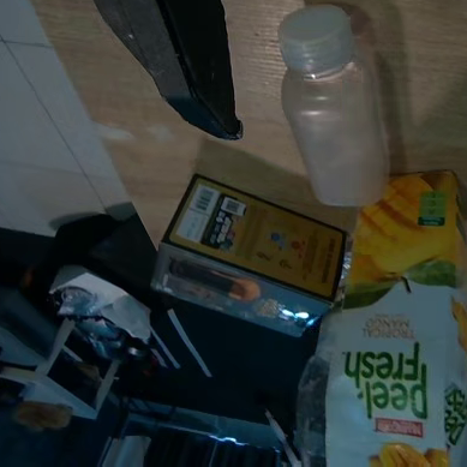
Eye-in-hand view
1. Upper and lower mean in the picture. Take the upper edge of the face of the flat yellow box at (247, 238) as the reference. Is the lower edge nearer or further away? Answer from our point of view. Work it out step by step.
Normal (right, down, forward): (0.22, -0.42, -0.88)
Result: nearer
